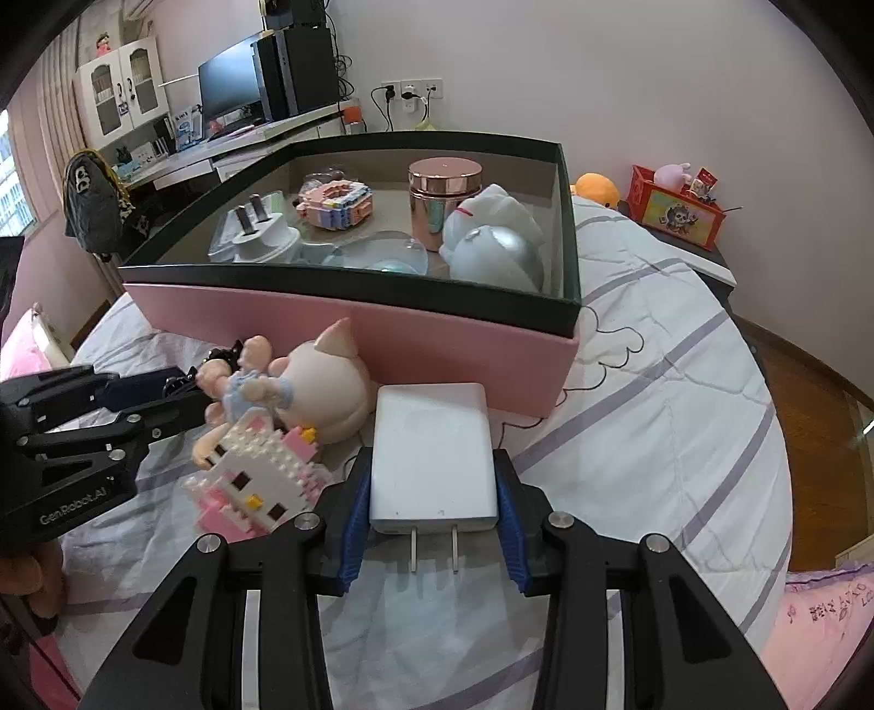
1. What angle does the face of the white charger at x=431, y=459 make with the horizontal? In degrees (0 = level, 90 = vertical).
2°
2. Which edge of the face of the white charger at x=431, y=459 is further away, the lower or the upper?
upper
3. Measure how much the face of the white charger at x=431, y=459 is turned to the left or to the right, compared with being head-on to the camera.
left by 2°
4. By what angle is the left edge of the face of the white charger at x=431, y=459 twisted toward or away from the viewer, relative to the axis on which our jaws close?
away by 2°
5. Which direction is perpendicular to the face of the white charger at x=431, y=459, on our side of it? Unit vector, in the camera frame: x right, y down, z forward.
[-0.02, -0.67, -0.74]
